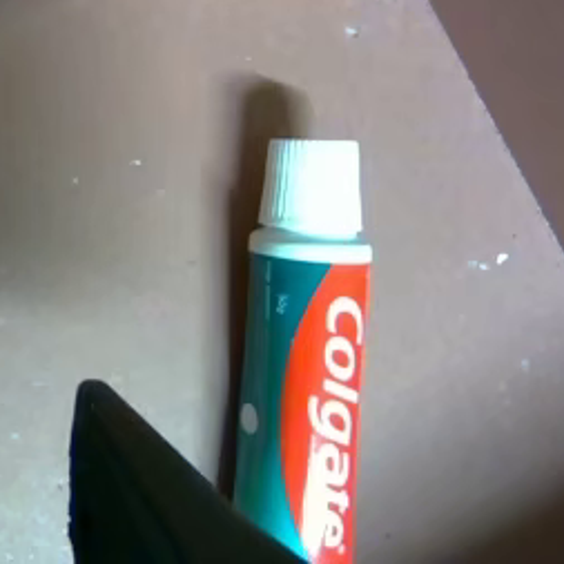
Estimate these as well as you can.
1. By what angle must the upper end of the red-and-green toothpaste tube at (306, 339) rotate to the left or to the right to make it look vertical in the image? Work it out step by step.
Ends: upper (320, 140); lower (290, 556)
Result: turn it 4 degrees to the left
